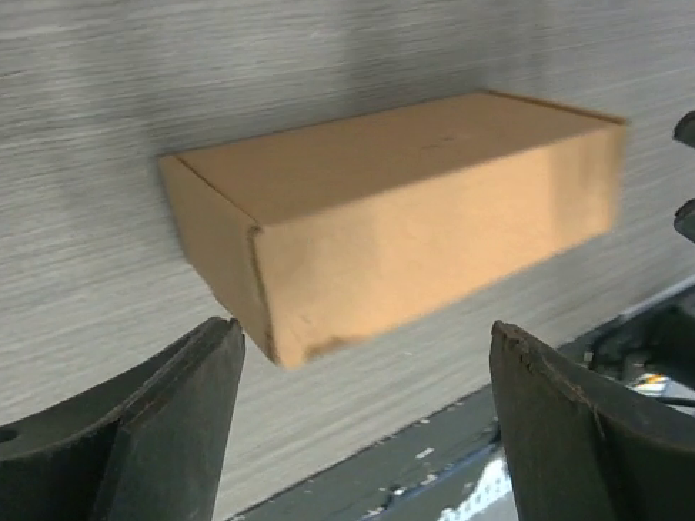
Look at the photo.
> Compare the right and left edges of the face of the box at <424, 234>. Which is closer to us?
Left.
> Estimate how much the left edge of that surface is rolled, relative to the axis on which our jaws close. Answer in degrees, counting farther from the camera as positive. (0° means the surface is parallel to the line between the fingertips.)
-32
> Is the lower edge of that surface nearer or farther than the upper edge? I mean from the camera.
Farther.
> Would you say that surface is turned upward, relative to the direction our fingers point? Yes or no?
Yes.
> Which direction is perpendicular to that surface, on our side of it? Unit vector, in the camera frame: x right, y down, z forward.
[0.50, 0.29, -0.82]
